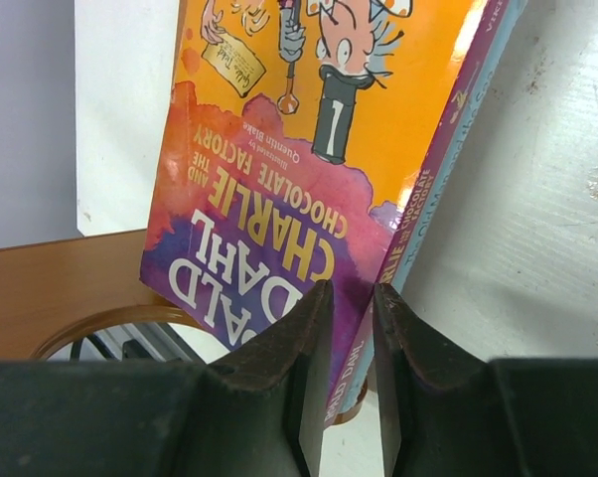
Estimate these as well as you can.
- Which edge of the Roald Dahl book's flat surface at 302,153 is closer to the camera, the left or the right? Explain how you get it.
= Normal (right, down, forward): x=-0.67, y=0.17, z=-0.72
Result: right
